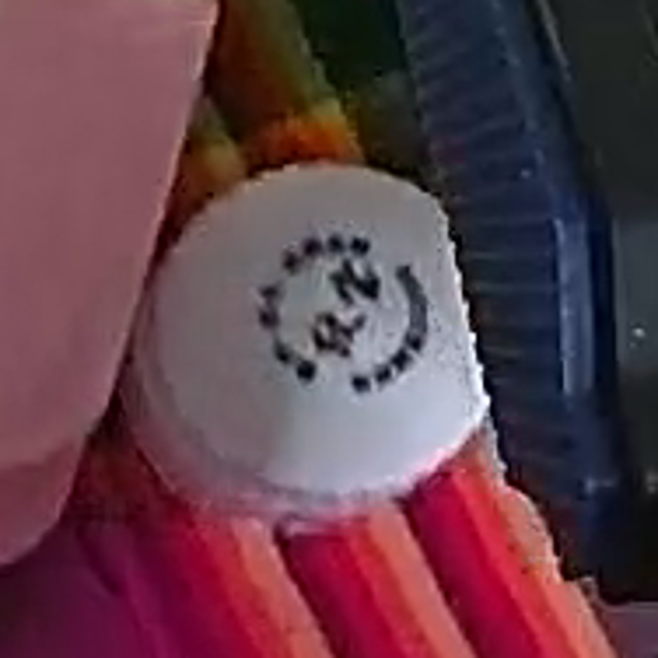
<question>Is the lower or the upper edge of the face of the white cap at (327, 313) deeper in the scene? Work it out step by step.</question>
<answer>Normal (right, down, forward): x=0.22, y=-0.25, z=-0.94
Result: the upper edge</answer>
